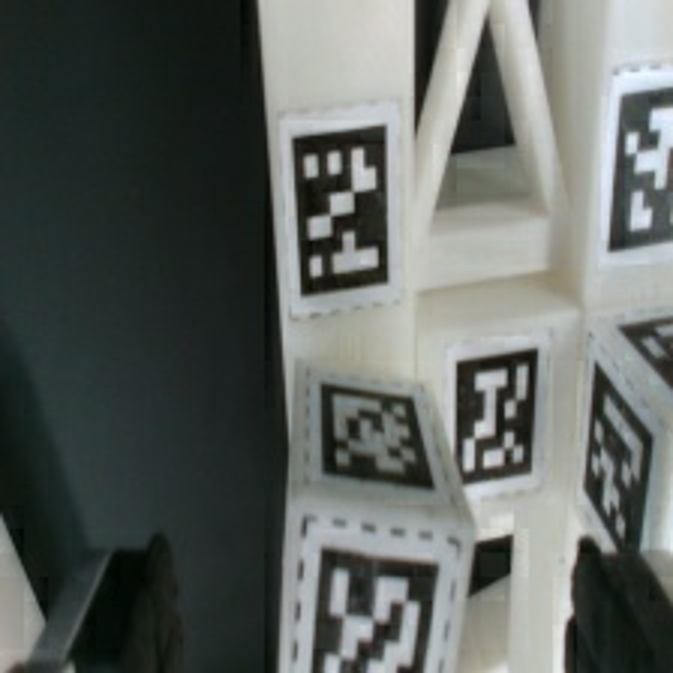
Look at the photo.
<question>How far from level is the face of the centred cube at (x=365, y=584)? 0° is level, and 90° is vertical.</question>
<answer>2 degrees</answer>
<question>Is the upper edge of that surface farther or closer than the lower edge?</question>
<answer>closer</answer>
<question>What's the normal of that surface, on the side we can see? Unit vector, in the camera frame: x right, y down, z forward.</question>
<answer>x=0.04, y=0.38, z=-0.93</answer>
